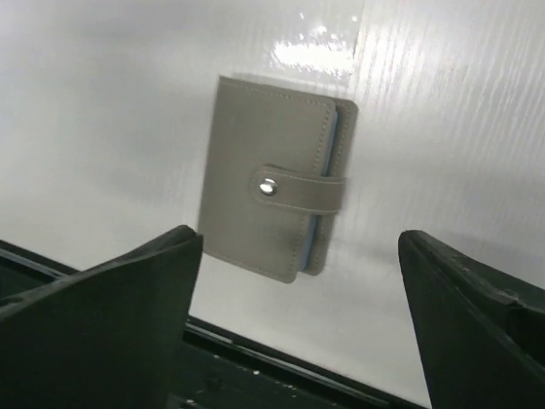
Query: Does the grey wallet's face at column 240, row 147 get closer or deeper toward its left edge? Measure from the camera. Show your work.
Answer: Normal (right, down, forward): x=-0.36, y=0.13, z=-0.92
Result: Deeper
